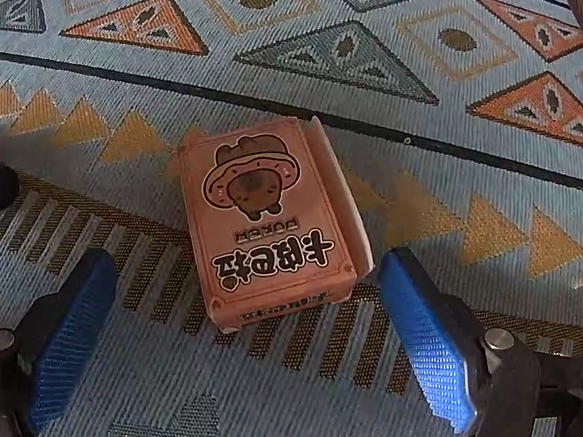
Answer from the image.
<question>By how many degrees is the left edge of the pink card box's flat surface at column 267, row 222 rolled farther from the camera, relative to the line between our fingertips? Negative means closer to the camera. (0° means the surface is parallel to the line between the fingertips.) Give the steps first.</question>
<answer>Normal (right, down, forward): [0.00, -0.41, -0.91]
Line between the fingertips: [0.99, -0.01, 0.12]
Result: 6</answer>
